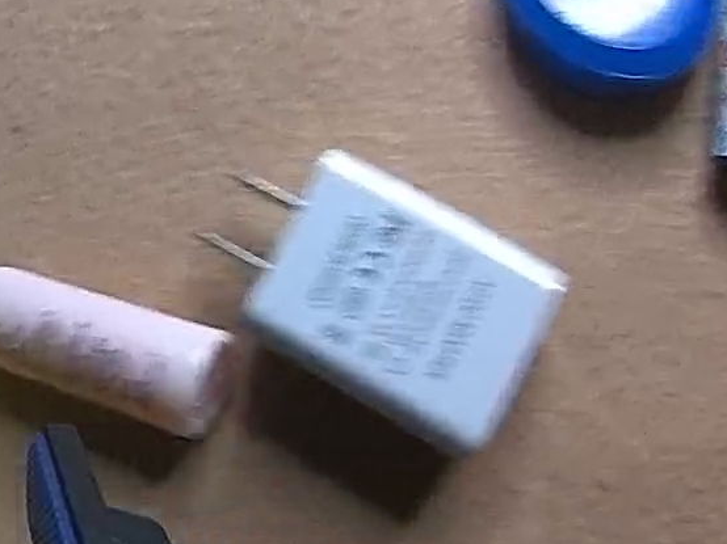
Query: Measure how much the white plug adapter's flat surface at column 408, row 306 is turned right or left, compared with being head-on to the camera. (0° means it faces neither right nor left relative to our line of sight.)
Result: 0°
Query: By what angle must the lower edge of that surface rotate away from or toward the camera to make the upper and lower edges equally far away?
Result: turn it 5° away from the camera
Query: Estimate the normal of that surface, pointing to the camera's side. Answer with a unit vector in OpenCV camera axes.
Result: x=-0.06, y=-0.13, z=-0.99
